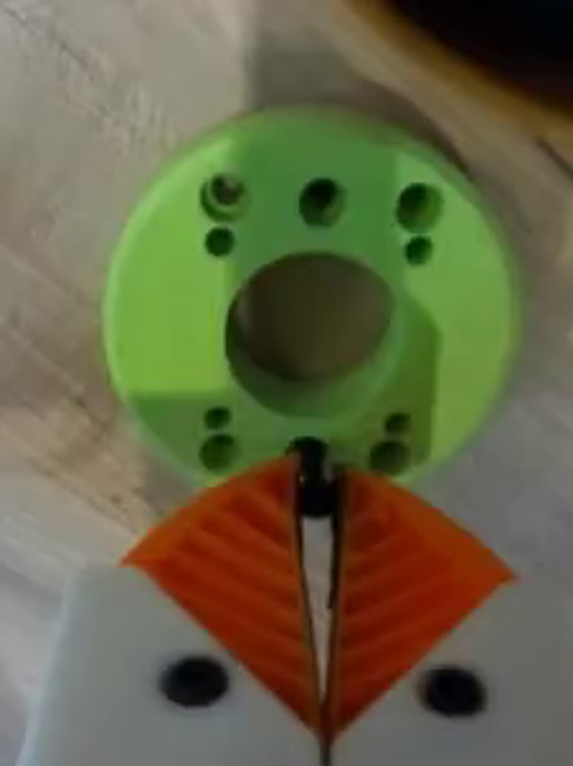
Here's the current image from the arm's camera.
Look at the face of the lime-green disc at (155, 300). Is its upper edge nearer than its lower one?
Yes.

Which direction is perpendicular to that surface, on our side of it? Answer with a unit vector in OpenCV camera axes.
x=0.04, y=0.45, z=-0.89

